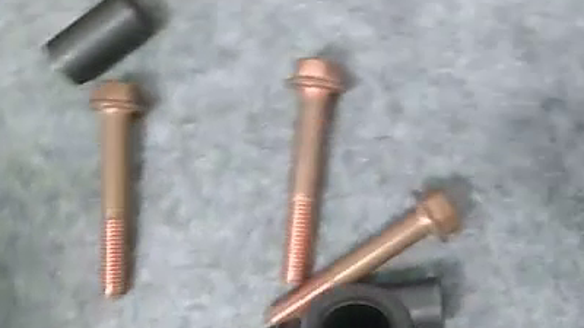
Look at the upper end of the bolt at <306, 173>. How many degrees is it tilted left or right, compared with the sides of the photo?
7° right

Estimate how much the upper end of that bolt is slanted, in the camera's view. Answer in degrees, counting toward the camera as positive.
0

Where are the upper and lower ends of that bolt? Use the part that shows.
<320, 58> and <293, 284>

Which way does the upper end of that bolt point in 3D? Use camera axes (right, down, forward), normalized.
[0.12, -0.99, 0.01]

